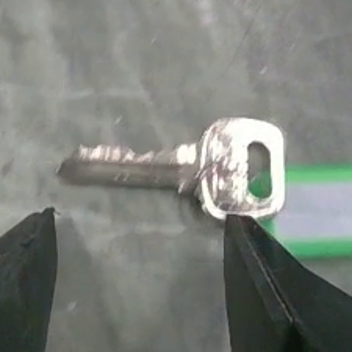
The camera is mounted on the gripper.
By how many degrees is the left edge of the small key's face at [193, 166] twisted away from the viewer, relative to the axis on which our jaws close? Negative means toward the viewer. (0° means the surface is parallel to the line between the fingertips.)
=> -8
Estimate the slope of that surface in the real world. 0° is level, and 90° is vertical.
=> 3°
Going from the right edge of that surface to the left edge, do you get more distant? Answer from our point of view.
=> no
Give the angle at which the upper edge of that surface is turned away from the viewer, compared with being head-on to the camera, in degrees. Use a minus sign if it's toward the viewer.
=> 10
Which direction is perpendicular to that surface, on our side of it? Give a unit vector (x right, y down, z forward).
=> [0.15, -0.16, -0.98]
